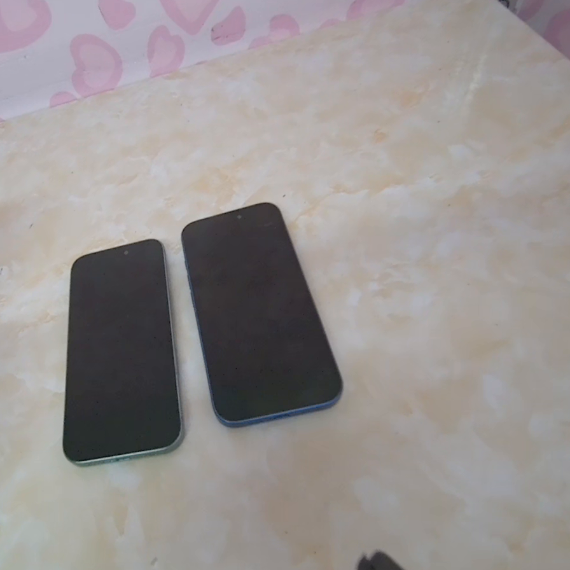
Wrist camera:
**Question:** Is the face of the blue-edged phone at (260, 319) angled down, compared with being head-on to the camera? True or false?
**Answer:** false

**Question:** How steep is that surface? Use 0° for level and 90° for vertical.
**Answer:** 1 deg

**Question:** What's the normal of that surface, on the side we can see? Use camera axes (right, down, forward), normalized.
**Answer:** [0.01, -0.61, -0.80]

